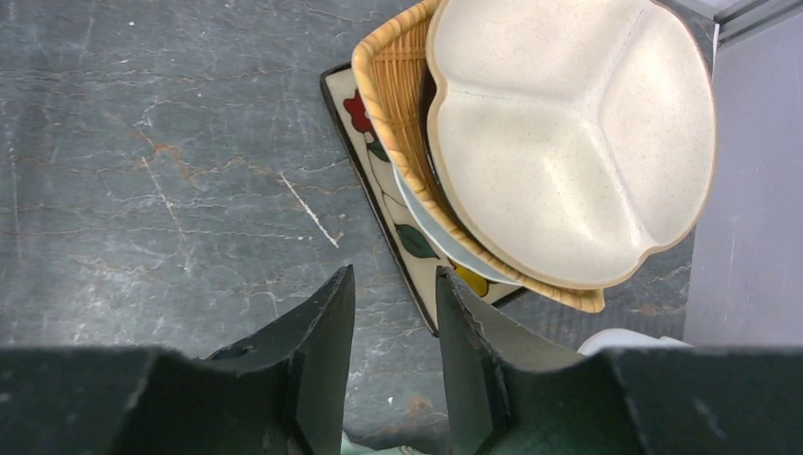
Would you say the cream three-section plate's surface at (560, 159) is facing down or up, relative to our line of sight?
Up.
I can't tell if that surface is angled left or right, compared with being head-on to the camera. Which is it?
Right.
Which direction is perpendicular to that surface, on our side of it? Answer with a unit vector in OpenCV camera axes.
(0.30, -0.08, -0.95)
